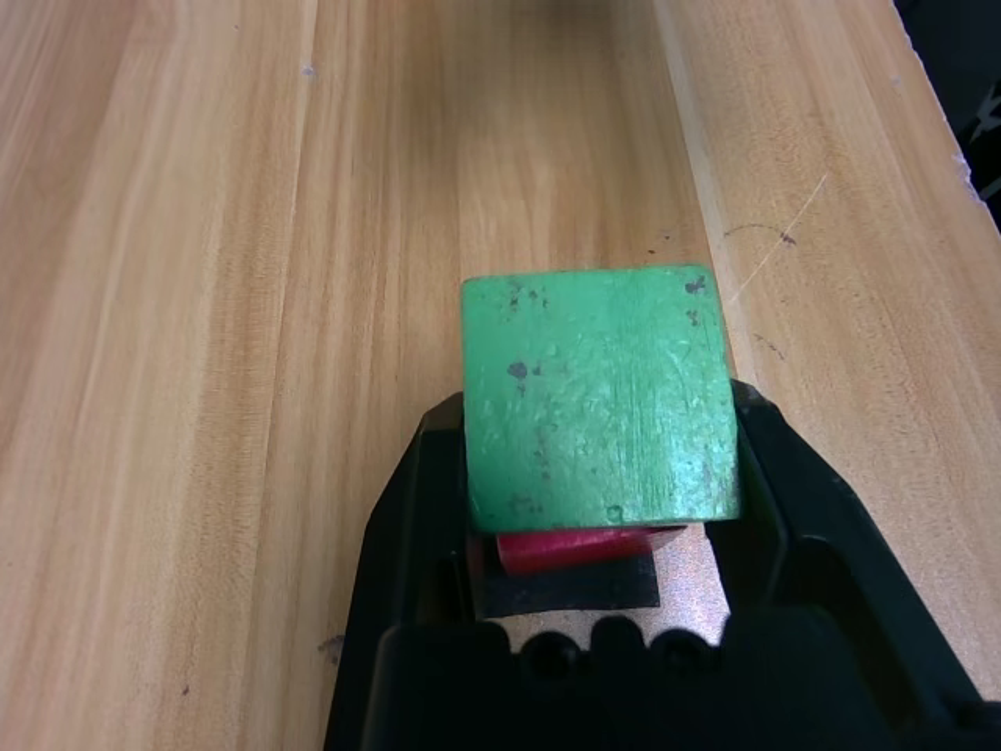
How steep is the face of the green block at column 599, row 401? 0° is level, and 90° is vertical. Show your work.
Normal (right, down, forward): x=-0.04, y=-0.27, z=-0.96
Up: x=-0.04, y=-0.42, z=-0.91
Result: 9 degrees
